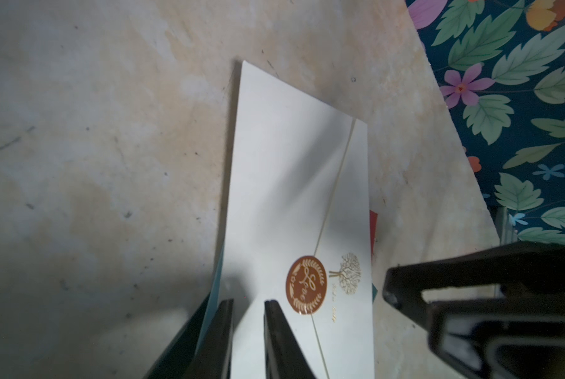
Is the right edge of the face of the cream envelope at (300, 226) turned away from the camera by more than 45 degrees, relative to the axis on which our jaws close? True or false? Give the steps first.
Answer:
Normal (right, down, forward): x=0.62, y=-0.14, z=-0.77
Line between the fingertips: x=0.99, y=0.00, z=0.14
Result: false
